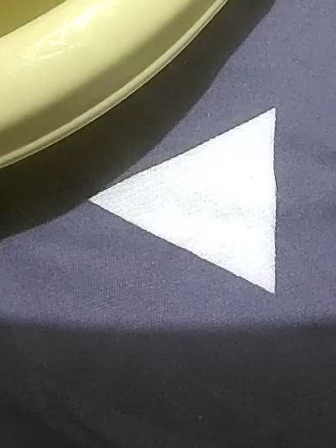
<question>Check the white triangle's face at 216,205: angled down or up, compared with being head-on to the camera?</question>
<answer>Up</answer>
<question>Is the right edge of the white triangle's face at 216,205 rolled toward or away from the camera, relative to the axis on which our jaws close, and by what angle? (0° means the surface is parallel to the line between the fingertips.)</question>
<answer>Away by 3°</answer>
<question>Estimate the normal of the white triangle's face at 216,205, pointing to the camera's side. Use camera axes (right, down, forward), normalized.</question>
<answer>x=0.06, y=-0.22, z=-0.97</answer>
